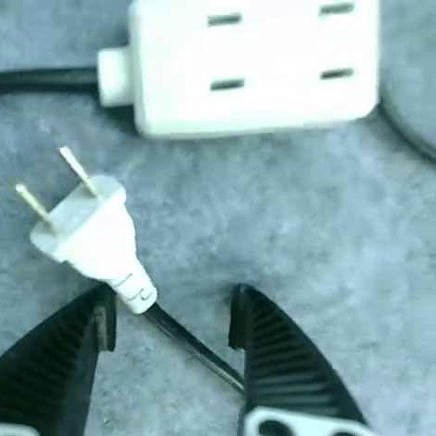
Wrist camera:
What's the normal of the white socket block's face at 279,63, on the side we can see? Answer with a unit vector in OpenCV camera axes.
[0.16, 0.17, -0.97]
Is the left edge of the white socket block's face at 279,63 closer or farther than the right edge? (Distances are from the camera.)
Closer.
